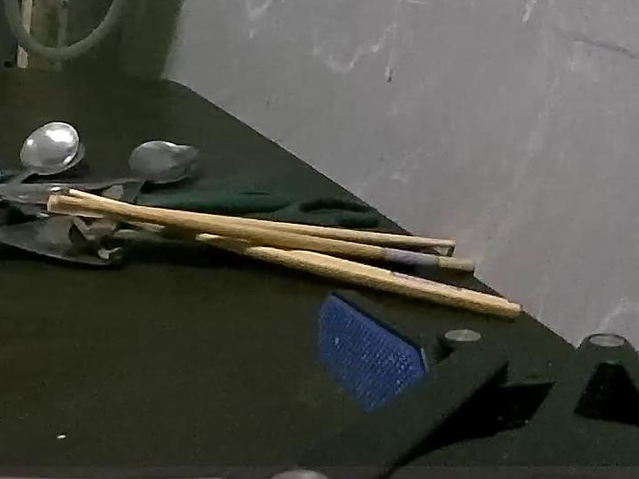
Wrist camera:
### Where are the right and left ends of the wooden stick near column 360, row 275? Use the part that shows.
column 522, row 310 and column 198, row 235

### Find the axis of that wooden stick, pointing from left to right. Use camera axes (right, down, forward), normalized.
x=0.97, y=0.24, z=0.09

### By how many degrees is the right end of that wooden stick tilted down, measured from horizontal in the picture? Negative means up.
13

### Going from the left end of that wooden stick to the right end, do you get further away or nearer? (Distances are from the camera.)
Further away

